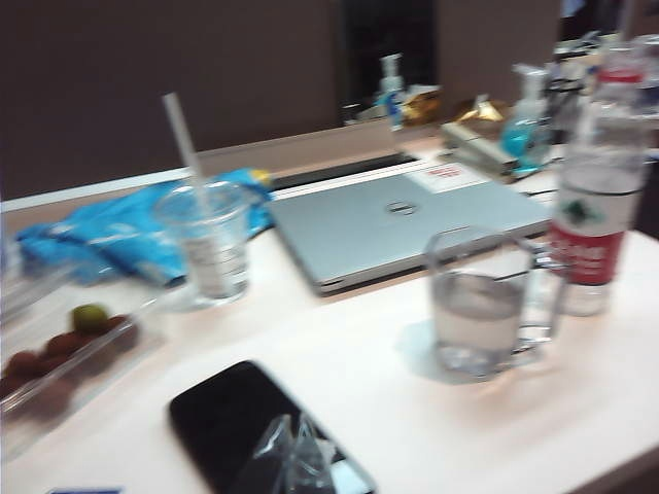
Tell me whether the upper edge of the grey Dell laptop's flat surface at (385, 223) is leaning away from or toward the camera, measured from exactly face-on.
Away.
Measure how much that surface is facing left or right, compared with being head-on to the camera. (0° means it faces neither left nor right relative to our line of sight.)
1° left.
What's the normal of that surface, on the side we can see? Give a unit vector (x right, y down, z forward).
[-0.07, -0.86, -0.50]
